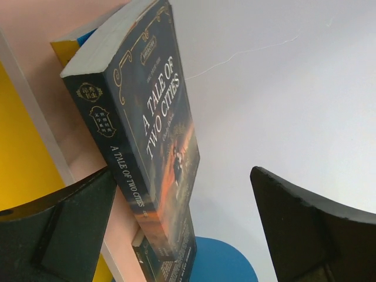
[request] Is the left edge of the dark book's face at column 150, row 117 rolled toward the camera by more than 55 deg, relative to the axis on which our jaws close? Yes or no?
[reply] Yes.
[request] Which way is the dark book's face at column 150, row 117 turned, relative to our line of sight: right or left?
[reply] Right.
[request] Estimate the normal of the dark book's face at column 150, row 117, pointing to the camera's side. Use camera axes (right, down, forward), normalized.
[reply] [0.97, 0.04, -0.24]
